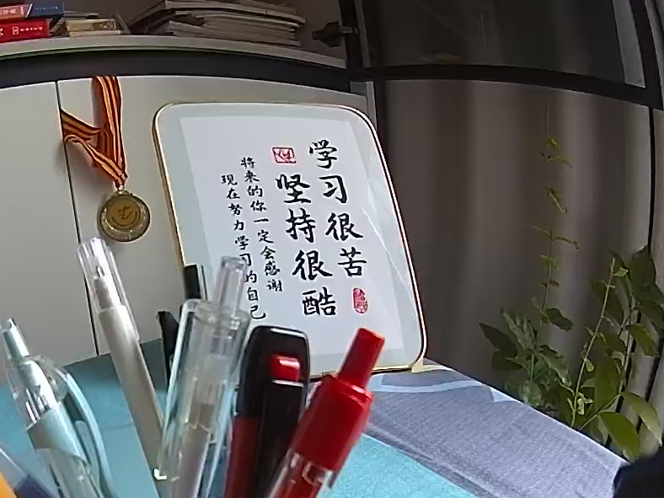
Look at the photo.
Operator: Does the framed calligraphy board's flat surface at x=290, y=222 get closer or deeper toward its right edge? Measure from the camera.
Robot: Deeper.
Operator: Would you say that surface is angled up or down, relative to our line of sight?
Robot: Up.
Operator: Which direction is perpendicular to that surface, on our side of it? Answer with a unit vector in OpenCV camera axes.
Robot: x=0.42, y=-0.30, z=-0.86
